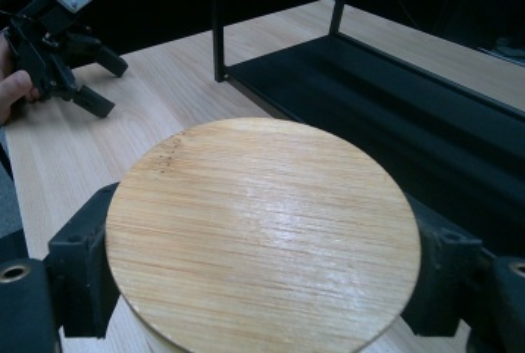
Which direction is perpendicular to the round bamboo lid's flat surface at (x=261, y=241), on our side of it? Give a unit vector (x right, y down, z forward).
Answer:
x=0.06, y=-0.68, z=-0.73
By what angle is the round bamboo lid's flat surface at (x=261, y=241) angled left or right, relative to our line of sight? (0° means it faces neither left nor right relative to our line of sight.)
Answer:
4 degrees right
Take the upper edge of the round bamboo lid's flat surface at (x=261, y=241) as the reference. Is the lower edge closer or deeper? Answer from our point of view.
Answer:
closer
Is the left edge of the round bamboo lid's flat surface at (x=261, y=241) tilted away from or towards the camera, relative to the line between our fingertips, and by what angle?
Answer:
4 degrees away
